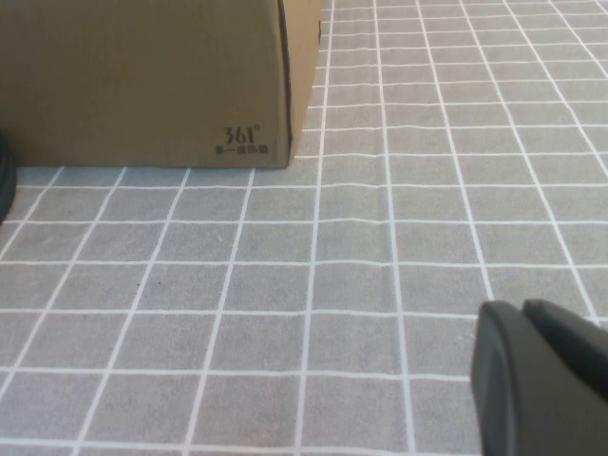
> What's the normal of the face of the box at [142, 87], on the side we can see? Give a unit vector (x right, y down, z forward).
[-0.09, 0.67, -0.73]
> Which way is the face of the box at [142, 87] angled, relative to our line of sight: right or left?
left
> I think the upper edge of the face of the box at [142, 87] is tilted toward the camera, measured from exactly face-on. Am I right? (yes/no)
yes
